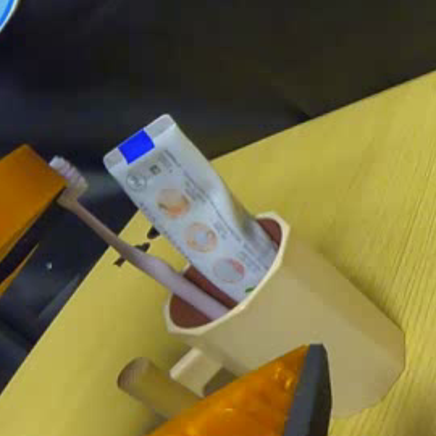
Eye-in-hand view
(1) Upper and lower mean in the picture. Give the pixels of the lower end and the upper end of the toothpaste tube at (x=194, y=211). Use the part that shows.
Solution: (x=262, y=284) and (x=132, y=134)
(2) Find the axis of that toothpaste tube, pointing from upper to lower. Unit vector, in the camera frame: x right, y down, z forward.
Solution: [0.59, 0.76, 0.26]
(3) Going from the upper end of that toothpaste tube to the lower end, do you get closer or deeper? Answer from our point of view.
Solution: Deeper
